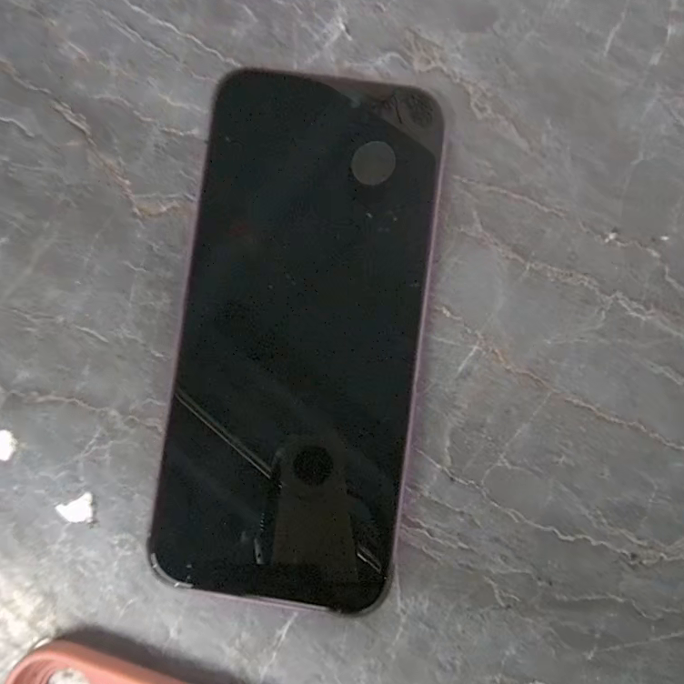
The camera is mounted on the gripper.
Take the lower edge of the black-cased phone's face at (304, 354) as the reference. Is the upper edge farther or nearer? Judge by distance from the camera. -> Farther
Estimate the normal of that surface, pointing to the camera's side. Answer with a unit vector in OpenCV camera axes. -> (0.05, -0.18, -0.98)
